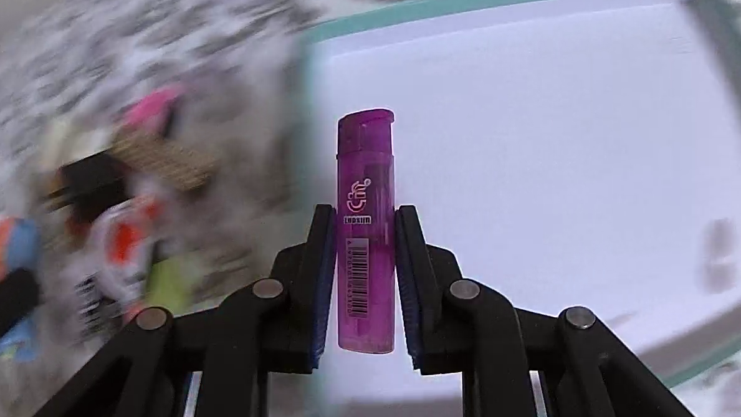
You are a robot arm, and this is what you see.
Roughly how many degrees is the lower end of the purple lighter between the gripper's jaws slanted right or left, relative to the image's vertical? right by 2 degrees
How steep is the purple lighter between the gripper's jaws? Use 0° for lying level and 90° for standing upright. 10 degrees
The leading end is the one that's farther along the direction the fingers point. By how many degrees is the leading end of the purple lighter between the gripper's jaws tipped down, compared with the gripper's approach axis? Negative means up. -57
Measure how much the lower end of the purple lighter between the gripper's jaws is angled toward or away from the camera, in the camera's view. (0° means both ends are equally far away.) 0 degrees
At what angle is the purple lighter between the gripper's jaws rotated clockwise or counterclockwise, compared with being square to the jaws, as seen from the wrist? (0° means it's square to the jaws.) counterclockwise by 3 degrees
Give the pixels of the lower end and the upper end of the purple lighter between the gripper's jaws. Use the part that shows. (370, 353) and (361, 109)
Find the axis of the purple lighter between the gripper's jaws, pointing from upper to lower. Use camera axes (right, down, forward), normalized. x=0.04, y=1.00, z=-0.07
